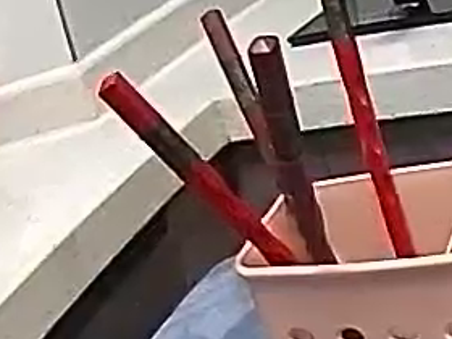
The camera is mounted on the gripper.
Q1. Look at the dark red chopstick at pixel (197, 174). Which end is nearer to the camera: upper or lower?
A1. upper

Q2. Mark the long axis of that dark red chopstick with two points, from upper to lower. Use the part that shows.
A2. (104, 78) and (293, 269)

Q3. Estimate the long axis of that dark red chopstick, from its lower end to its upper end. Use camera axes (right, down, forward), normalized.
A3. (-0.65, -0.64, -0.40)

